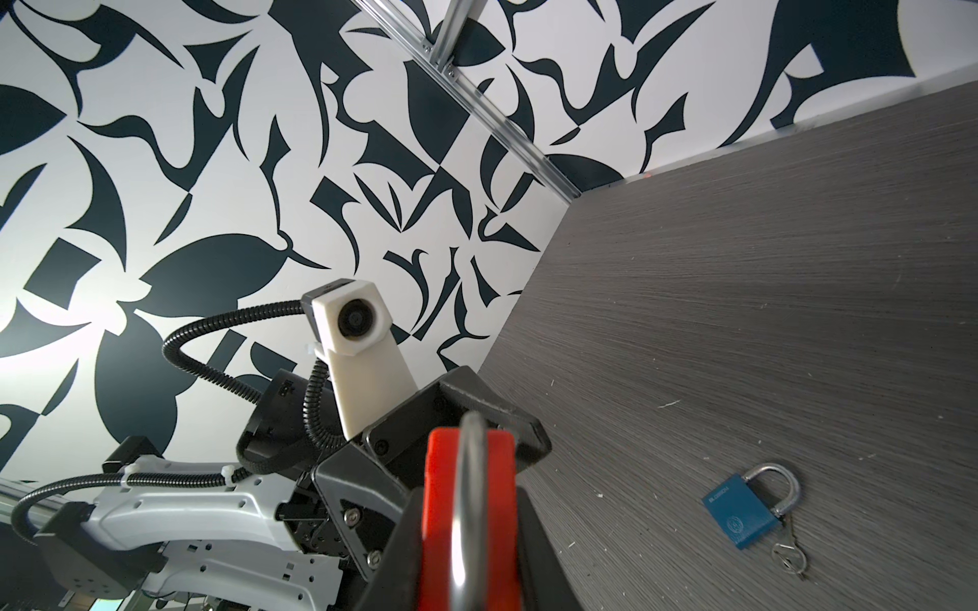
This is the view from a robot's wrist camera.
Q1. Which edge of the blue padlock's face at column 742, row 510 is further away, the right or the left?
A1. the left edge

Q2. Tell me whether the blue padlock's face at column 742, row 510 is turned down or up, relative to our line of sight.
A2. up

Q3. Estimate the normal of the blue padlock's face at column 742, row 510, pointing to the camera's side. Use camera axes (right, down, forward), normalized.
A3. [-0.76, -0.52, -0.39]

